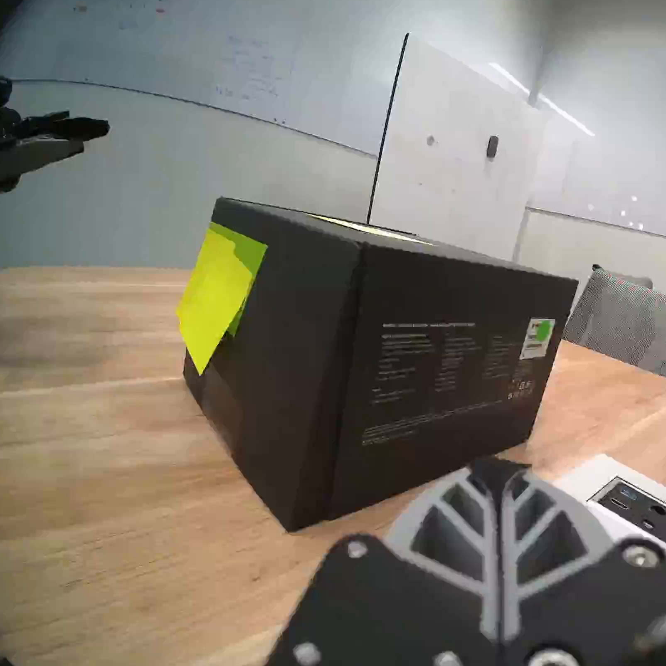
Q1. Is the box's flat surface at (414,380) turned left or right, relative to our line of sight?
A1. right

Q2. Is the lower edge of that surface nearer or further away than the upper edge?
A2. further away

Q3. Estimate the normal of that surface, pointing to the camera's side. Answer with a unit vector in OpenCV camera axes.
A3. (0.48, 0.32, -0.82)

